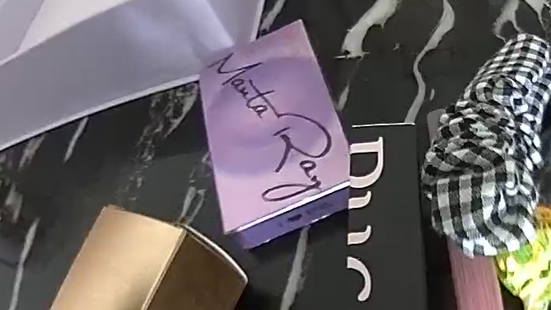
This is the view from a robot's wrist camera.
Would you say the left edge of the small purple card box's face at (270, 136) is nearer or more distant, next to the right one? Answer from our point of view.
more distant
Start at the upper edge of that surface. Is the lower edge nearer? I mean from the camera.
yep
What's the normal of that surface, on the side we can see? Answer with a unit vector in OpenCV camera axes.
x=-0.39, y=-0.52, z=-0.76
